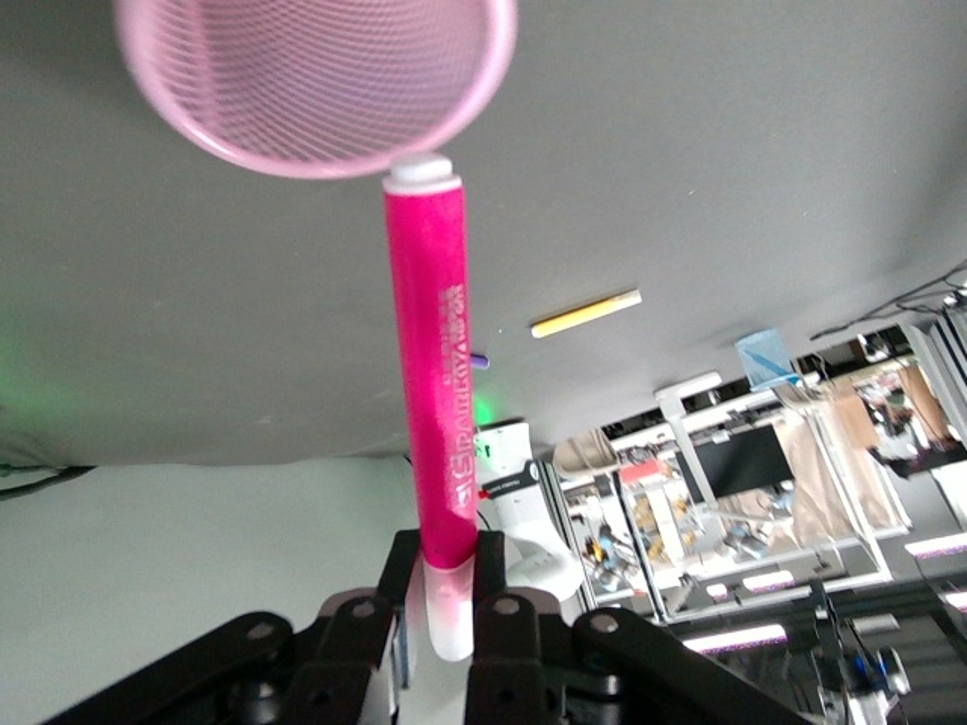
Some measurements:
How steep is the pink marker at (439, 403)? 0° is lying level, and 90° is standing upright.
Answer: 43 degrees
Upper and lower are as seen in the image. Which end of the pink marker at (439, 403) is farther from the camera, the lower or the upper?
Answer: The lower end
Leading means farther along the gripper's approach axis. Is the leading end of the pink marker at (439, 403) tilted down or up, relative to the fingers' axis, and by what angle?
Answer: 66 degrees down
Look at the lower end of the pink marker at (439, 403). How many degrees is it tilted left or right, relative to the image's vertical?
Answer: 3 degrees right
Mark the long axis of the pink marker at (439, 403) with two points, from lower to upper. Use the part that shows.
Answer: (453, 661) and (426, 156)
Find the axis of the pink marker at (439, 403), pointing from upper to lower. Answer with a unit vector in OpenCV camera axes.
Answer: [0.01, 0.88, 0.47]
